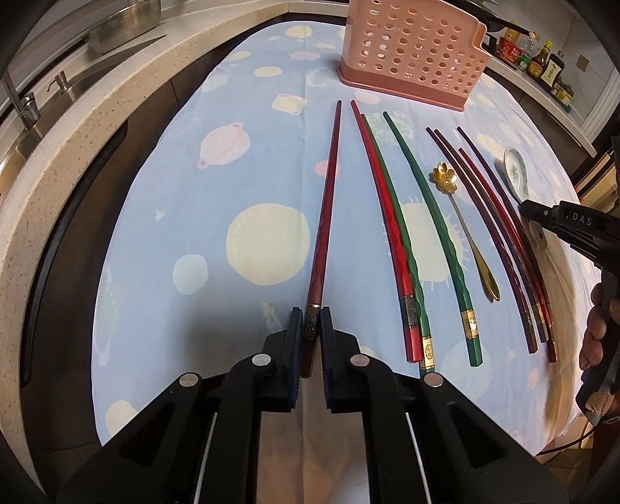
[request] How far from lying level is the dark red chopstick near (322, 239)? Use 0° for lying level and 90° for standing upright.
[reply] 0°.
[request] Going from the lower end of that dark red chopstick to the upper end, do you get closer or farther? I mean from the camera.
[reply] Farther.
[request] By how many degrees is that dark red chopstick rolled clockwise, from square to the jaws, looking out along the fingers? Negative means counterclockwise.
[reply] 10
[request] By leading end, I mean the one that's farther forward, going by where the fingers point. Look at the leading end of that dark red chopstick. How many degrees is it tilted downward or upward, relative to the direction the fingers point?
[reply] Up by 51°.
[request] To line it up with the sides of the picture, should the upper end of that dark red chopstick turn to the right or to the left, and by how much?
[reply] Turn it left by 7°.
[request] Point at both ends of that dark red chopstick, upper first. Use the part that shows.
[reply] (339, 101) and (303, 378)
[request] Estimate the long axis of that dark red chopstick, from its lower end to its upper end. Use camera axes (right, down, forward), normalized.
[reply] (0.14, -0.91, 0.40)
